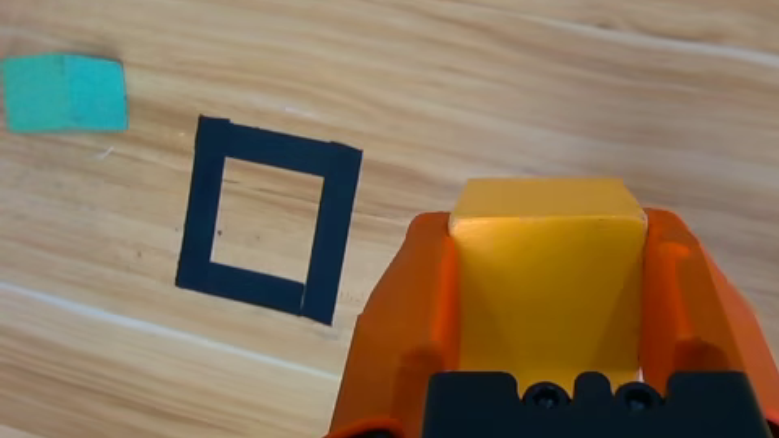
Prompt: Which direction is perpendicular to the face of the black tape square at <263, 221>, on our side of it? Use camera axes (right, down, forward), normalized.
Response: (-0.36, 0.10, -0.93)

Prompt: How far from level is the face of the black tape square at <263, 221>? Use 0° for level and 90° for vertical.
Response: 0°

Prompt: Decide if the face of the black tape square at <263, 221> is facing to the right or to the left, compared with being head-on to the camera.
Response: to the left

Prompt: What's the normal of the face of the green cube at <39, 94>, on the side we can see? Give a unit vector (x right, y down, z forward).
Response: (-0.35, 0.10, -0.93)

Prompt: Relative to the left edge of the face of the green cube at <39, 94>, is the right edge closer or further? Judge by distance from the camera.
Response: closer

